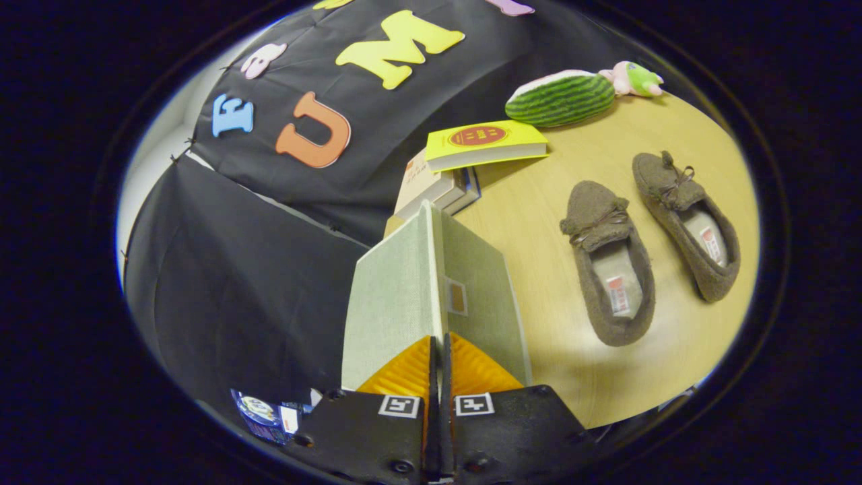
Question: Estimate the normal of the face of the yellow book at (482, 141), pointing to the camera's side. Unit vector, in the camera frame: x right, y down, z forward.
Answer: (-0.29, -0.56, -0.77)

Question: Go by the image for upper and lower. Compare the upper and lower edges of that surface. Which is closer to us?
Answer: the lower edge

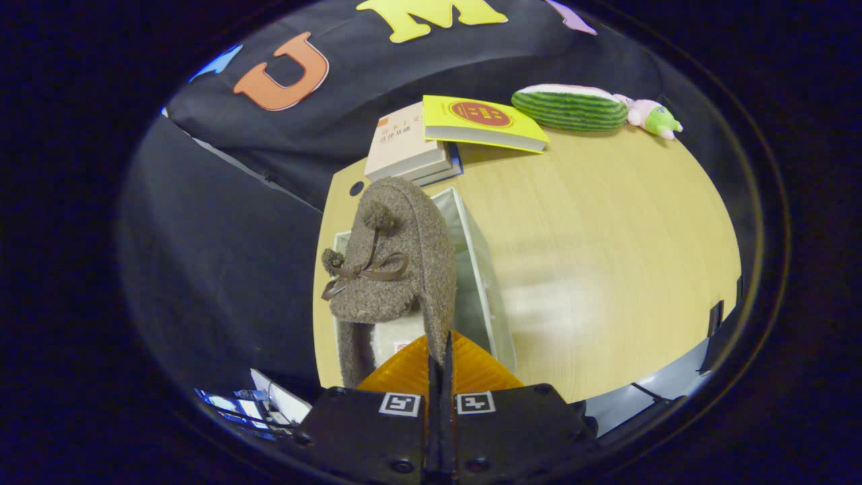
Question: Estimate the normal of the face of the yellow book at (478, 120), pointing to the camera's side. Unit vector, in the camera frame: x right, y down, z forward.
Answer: (0.10, -0.41, -0.91)

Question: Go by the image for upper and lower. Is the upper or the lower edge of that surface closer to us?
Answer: the lower edge

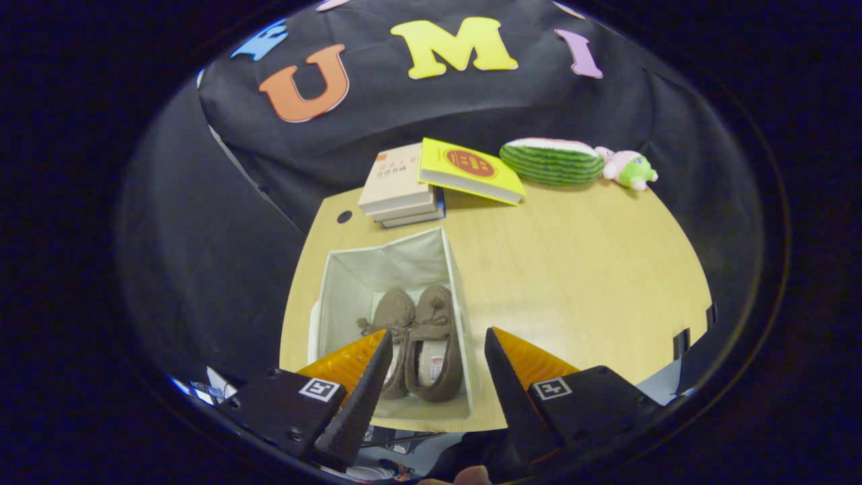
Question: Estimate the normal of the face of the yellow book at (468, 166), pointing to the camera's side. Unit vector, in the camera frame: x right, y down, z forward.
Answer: (0.29, -0.56, -0.78)

